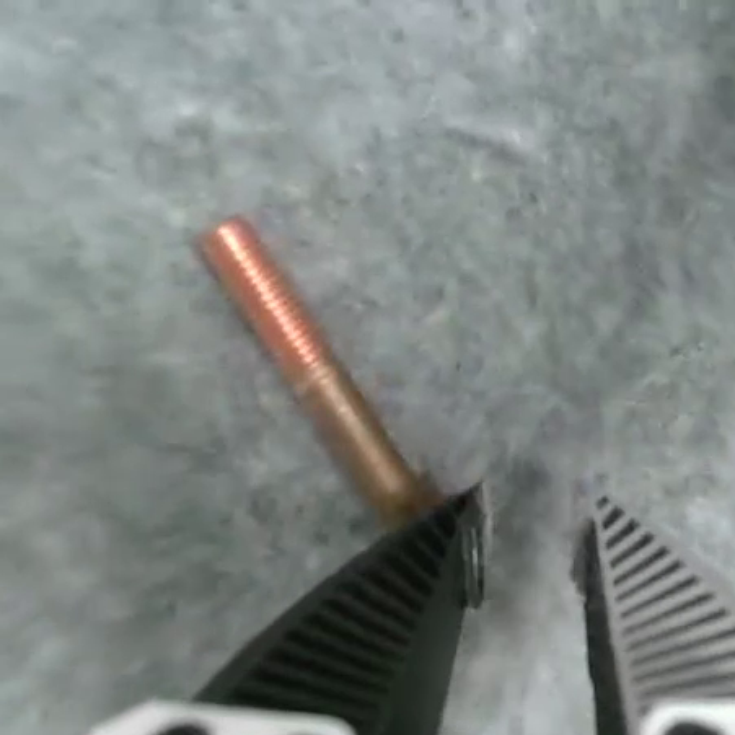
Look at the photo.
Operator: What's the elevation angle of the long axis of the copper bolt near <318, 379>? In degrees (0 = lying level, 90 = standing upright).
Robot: 0°
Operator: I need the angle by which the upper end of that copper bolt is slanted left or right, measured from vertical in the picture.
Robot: 33° left
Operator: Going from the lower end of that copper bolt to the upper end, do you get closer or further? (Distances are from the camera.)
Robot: closer
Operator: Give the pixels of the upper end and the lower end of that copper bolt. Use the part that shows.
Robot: <218, 224> and <410, 523>
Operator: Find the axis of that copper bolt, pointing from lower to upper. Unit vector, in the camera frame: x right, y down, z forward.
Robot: [-0.50, -0.84, -0.21]
